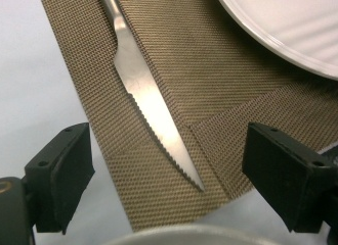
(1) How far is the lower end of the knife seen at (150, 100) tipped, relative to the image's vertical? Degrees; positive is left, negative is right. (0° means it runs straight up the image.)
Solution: -26
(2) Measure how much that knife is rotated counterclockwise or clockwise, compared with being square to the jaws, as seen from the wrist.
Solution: 29° counterclockwise
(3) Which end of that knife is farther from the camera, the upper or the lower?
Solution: upper
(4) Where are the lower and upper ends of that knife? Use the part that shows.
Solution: (195, 194) and (102, 0)
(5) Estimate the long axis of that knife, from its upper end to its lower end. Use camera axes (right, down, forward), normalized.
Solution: x=0.43, y=0.88, z=-0.22
